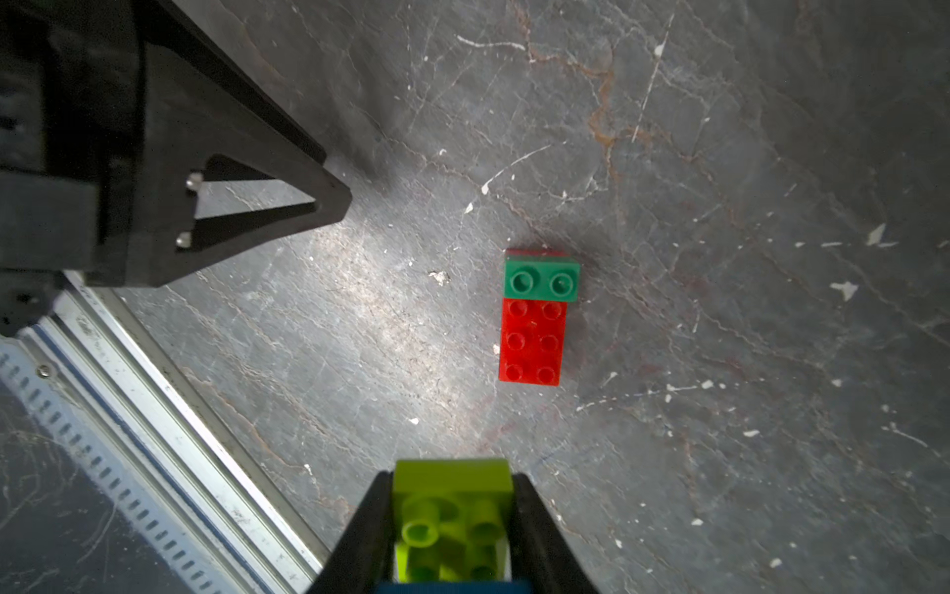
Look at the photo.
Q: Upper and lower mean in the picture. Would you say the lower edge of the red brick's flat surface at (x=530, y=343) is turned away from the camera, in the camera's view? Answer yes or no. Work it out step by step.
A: Normal (right, down, forward): x=-0.06, y=0.26, z=-0.96
Result: Yes
